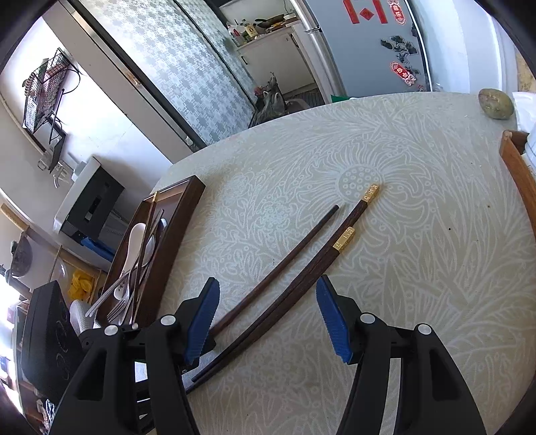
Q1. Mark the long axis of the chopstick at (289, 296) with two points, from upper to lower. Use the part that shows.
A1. (378, 185) and (185, 391)

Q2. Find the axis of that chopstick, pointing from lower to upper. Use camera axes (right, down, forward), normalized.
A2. [0.67, -0.73, 0.12]

